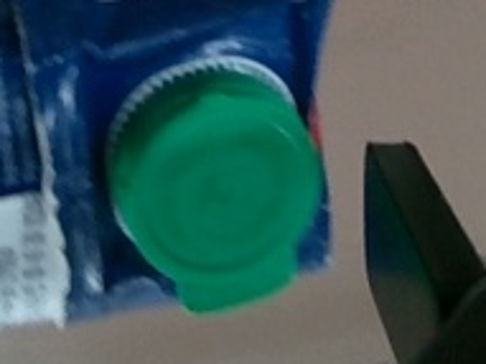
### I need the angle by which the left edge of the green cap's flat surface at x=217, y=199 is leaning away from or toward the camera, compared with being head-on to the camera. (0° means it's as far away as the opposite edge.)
2 degrees toward.

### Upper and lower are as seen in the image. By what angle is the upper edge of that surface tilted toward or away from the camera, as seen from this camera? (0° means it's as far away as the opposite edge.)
30 degrees toward.

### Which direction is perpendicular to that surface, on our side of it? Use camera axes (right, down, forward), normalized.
x=0.05, y=0.48, z=-0.87

